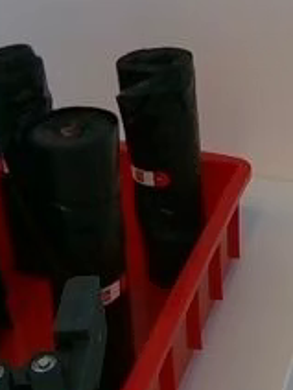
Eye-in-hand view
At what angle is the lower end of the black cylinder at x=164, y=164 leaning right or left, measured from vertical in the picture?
right by 6°
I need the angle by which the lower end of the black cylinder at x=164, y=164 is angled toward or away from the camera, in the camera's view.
away by 30°
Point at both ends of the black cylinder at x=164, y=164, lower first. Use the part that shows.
x=177, y=285 and x=151, y=48
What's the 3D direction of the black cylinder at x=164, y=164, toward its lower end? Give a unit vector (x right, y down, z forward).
(0.11, 0.85, 0.52)
